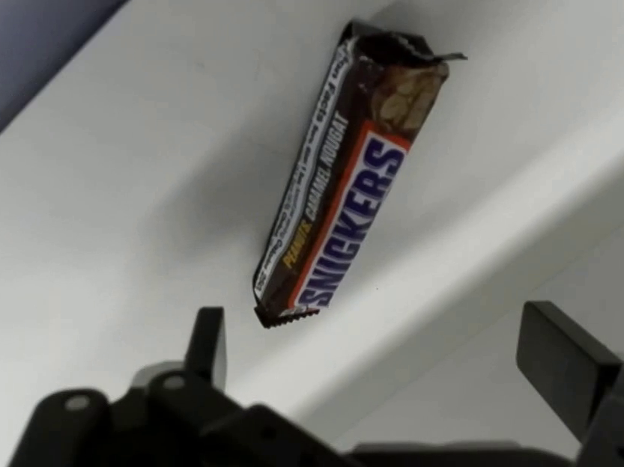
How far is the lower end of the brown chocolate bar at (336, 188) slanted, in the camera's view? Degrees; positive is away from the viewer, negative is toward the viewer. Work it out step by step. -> Ends: lower (281, 333); upper (397, 28)
Axis, upper to lower (right, down, forward): x=-0.28, y=0.78, z=0.56
Result: 31
